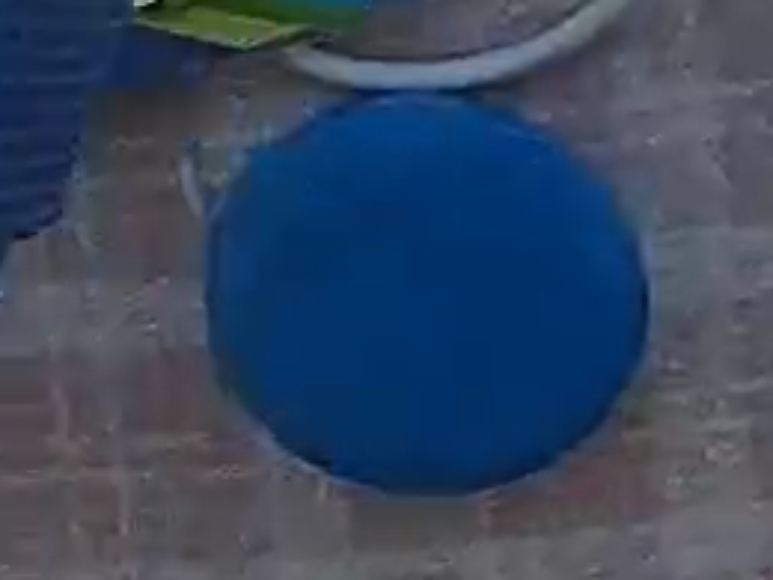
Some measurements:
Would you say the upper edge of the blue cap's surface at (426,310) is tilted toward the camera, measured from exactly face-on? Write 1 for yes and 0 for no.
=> 1
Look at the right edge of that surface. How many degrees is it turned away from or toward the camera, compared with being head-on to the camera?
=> away by 3°
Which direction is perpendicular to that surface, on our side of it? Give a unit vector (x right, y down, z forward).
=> [0.03, 0.22, -0.97]
